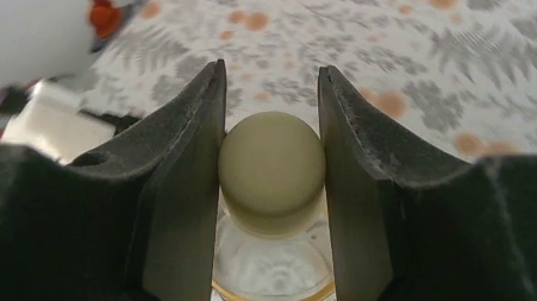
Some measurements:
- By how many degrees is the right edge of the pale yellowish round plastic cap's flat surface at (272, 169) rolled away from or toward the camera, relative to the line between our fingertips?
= 5 degrees toward.
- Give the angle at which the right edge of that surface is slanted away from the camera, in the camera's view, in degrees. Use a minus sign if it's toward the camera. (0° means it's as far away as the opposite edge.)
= -6
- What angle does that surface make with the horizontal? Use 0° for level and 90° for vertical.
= 14 degrees.
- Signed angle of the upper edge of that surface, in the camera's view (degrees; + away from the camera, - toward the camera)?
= 11
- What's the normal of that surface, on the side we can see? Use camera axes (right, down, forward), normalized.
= (-0.11, -0.23, -0.97)
